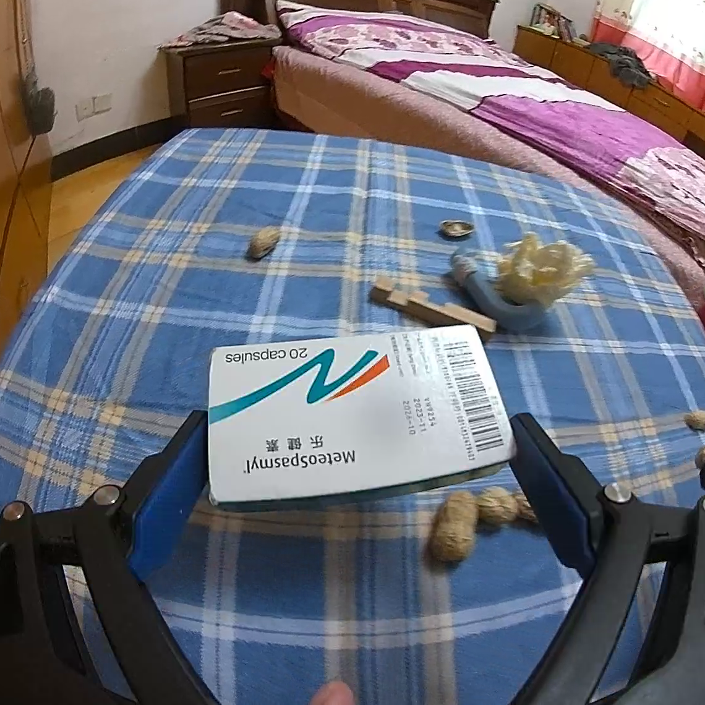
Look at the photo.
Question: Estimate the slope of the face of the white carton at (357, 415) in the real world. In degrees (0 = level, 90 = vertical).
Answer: 5°

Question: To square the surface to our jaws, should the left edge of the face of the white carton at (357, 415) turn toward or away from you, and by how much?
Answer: Turn it 4° away from me

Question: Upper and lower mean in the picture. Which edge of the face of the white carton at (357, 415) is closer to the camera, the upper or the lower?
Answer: Lower

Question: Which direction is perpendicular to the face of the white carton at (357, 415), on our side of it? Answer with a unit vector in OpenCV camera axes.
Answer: (0.05, -0.54, -0.84)

